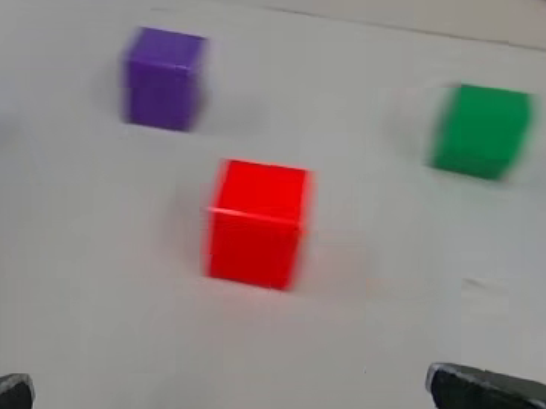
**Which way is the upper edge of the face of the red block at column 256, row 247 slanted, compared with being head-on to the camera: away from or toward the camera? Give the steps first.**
Normal (right, down, forward): x=-0.08, y=0.45, z=-0.89
Result: toward the camera

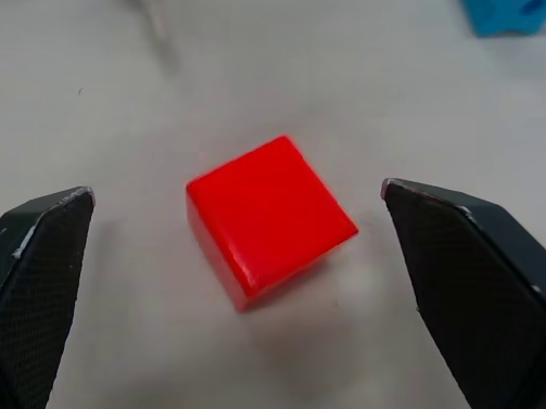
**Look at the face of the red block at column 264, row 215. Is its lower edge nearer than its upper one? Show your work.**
Normal (right, down, forward): x=0.10, y=-0.39, z=-0.91
Result: yes

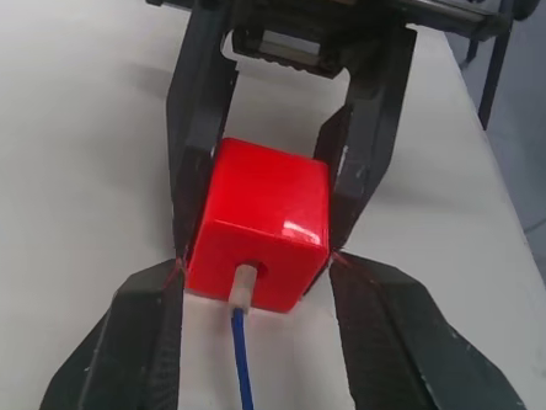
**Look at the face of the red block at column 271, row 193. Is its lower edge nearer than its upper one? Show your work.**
Normal (right, down, forward): x=0.25, y=-0.62, z=-0.75
Result: yes

